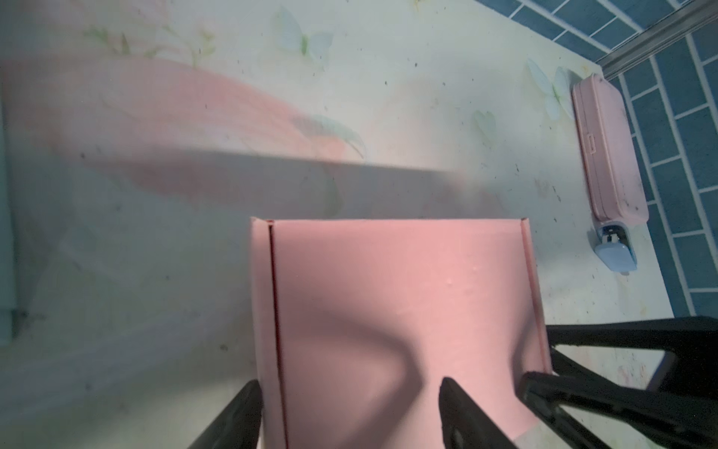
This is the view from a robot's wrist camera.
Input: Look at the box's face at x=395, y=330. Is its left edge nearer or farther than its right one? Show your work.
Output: Normal (right, down, forward): (0.45, -0.19, -0.87)
Result: nearer
